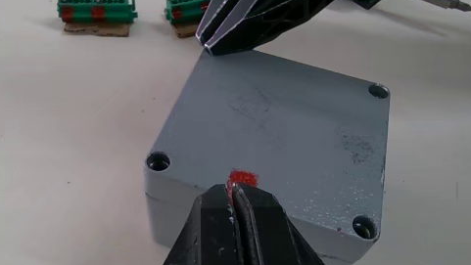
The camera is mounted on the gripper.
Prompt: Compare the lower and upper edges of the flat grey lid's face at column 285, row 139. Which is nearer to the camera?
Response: lower

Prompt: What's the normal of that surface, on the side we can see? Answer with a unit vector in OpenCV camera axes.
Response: [0.14, -0.62, -0.77]

